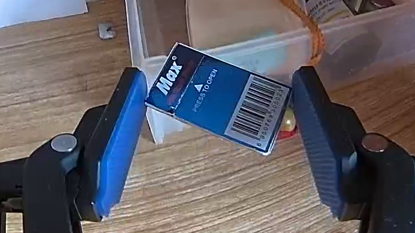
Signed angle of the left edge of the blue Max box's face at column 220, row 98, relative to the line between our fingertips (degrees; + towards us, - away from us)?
0
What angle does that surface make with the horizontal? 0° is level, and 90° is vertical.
16°
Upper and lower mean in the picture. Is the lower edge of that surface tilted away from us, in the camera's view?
nope
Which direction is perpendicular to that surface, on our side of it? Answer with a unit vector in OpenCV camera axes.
x=-0.01, y=-0.22, z=-0.97
